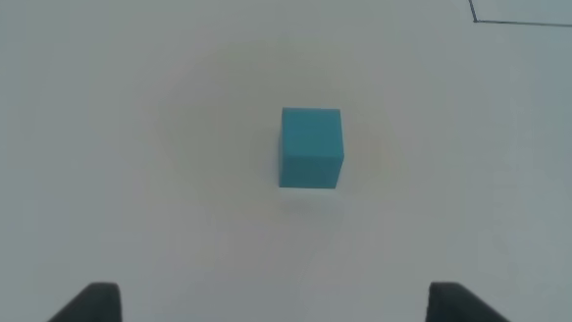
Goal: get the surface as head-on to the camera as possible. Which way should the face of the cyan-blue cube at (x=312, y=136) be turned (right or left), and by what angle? turn it left by 6°
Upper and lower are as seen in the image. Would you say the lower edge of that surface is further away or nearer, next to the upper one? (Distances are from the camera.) nearer
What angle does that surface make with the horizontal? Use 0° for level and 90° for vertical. 4°
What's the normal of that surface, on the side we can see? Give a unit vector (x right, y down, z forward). (0.05, -0.56, -0.82)
